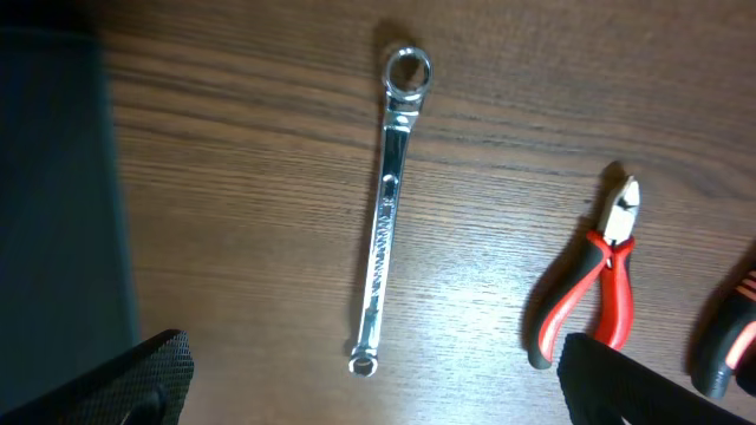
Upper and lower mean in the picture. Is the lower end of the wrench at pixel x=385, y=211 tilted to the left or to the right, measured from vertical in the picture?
left

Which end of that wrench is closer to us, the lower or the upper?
upper

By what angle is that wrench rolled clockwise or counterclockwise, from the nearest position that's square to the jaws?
7 deg CW

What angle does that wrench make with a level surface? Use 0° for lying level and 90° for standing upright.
1 deg

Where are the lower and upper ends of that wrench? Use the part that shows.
x=362, y=376 and x=409, y=46

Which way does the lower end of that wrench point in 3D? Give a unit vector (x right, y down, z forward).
(-0.12, 0.91, 0.40)

